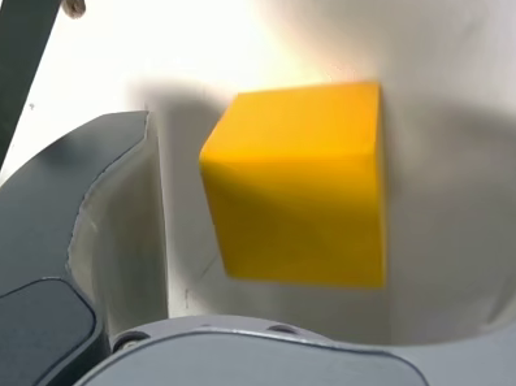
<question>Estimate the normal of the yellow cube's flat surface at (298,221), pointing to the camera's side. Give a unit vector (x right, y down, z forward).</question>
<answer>[-0.23, 0.54, -0.81]</answer>
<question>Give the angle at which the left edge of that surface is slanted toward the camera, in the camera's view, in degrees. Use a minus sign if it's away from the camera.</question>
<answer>-12</answer>
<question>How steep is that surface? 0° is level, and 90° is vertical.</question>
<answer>1°</answer>
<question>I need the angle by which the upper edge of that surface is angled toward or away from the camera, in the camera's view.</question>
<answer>Toward the camera by 36°</answer>
